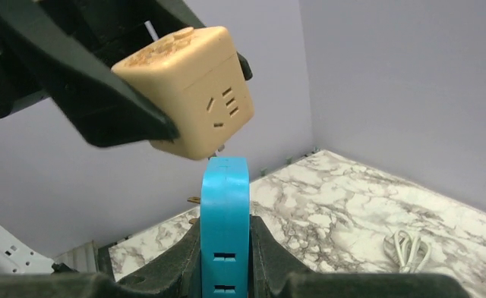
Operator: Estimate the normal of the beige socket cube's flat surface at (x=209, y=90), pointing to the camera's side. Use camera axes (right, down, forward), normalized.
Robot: (0.72, 0.19, -0.67)
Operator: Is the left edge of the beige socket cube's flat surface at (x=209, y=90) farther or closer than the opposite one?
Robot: closer
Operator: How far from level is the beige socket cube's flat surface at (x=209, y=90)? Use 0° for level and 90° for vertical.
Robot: 87°
